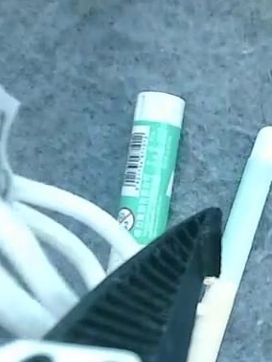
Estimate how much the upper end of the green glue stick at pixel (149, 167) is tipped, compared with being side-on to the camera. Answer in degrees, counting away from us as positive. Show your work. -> Ends: upper (158, 92); lower (139, 244)
Axis, lower to upper (right, down, forward): [0.11, -0.99, 0.09]
Result: 8
